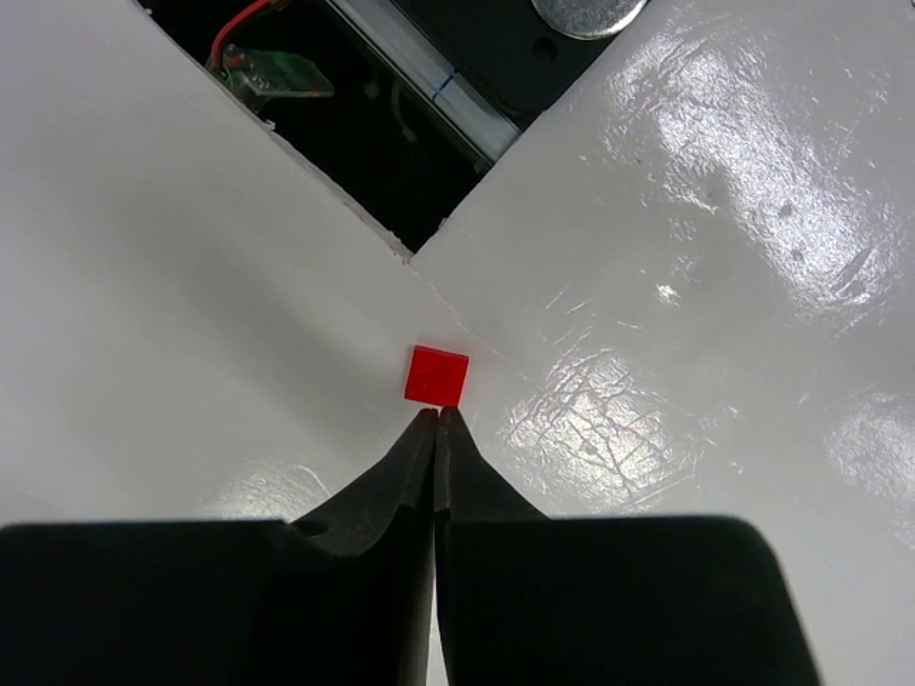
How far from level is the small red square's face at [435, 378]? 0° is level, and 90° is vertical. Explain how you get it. Normal (right, down, forward): (-0.05, 0.25, -0.97)
Up: (-0.03, 0.30, -0.95)
Result: 4 deg
